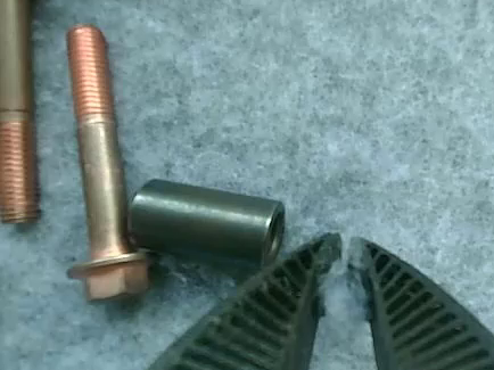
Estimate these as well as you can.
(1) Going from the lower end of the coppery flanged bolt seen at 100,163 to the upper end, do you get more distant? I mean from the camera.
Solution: Yes.
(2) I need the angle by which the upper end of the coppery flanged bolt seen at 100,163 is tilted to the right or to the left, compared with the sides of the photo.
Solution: 6 degrees left.
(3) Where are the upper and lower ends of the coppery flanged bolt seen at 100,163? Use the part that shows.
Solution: 86,25 and 114,298
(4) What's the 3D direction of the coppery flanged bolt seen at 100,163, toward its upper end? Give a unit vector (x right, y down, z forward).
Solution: x=-0.17, y=-0.96, z=0.22
